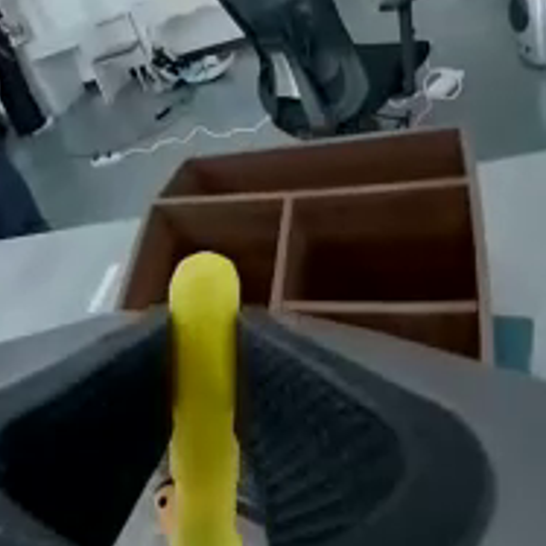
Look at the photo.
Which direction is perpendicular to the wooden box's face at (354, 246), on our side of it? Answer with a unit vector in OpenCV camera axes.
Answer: x=-0.27, y=0.73, z=-0.63
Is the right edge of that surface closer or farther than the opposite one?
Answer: Closer
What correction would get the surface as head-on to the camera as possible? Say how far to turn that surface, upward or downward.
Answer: Turn it up by 45 degrees
